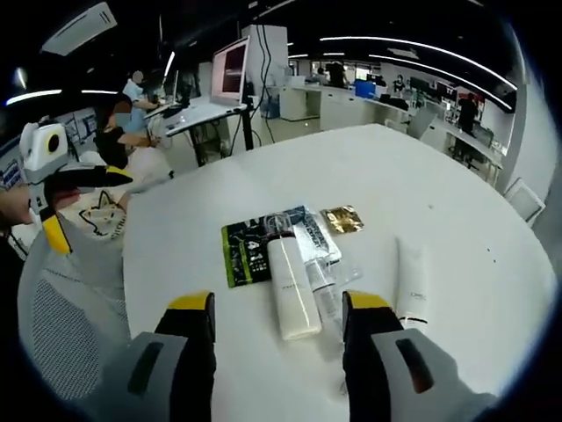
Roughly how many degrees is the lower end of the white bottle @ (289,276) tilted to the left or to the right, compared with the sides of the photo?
to the right by 13°
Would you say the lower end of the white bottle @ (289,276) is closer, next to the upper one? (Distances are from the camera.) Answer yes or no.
yes
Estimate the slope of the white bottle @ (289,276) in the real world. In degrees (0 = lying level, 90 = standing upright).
0°
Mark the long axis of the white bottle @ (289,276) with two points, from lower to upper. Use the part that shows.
(303,337) and (275,214)
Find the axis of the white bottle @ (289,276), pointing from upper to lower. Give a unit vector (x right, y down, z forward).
x=0.17, y=0.66, z=-0.74
